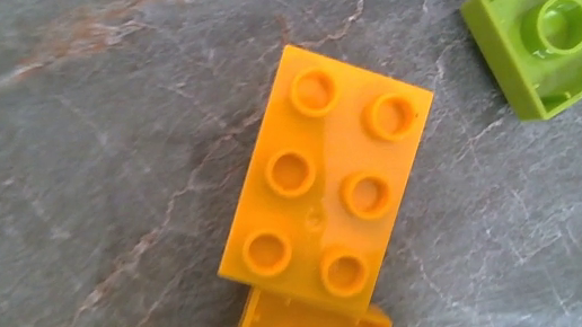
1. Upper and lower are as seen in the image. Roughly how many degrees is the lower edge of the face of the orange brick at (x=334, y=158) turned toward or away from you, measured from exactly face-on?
0°
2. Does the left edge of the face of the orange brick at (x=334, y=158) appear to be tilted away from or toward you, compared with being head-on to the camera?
Toward me
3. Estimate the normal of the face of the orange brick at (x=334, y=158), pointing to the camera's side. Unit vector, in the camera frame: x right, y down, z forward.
[0.10, 0.02, -1.00]
